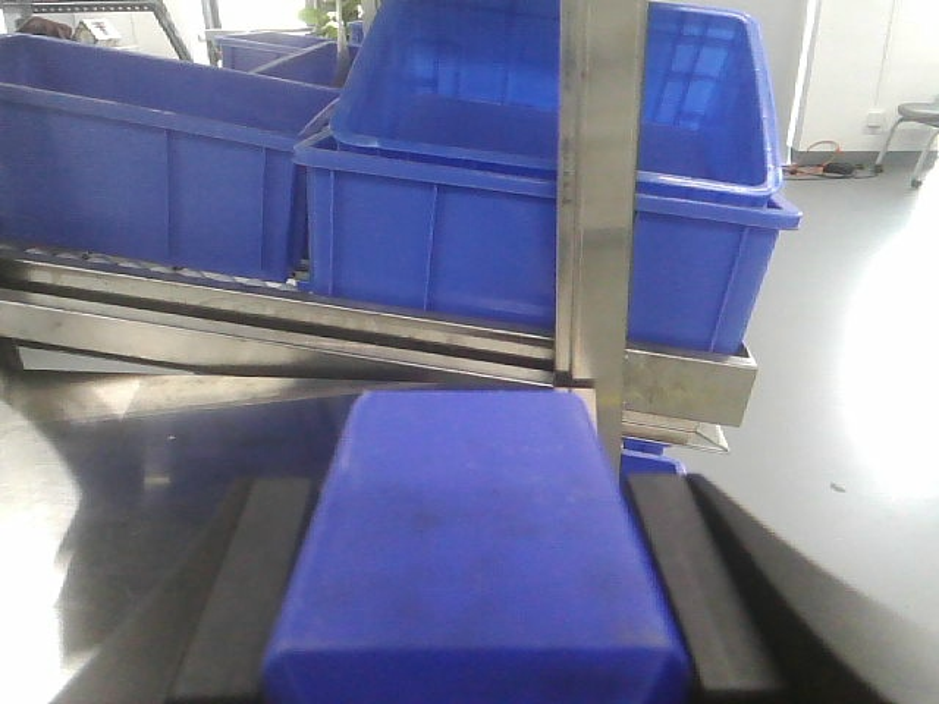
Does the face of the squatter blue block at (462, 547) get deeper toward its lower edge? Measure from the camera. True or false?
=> false
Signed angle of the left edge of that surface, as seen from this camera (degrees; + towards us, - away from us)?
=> -3
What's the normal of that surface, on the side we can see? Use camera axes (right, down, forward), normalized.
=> [-0.03, -0.90, -0.44]
